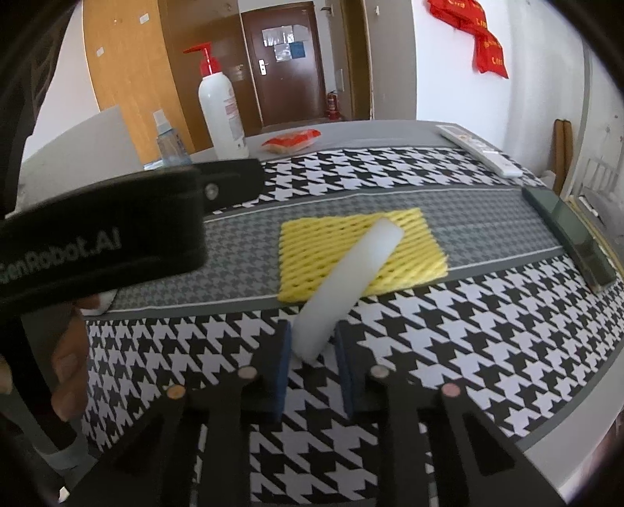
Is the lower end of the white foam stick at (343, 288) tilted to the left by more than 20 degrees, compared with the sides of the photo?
yes
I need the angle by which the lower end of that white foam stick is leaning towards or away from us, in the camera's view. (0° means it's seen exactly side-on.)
towards by 23 degrees
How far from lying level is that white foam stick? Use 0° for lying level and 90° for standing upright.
9 degrees
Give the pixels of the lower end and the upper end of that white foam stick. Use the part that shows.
(292, 352) and (392, 221)
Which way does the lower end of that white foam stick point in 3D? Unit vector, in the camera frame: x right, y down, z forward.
[-0.61, 0.70, -0.38]
